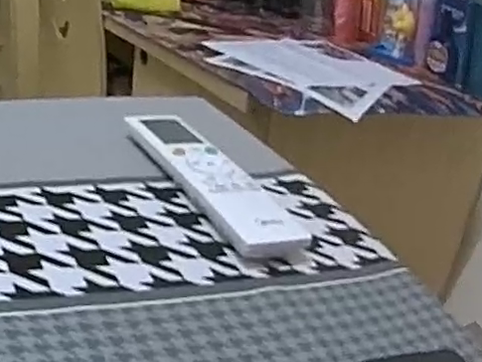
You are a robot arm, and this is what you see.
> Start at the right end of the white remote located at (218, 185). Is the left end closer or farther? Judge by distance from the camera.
farther
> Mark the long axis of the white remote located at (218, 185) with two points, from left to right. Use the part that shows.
(129, 108) and (301, 266)
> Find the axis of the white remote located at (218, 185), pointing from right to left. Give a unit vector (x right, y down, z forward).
[-0.54, -0.44, 0.72]
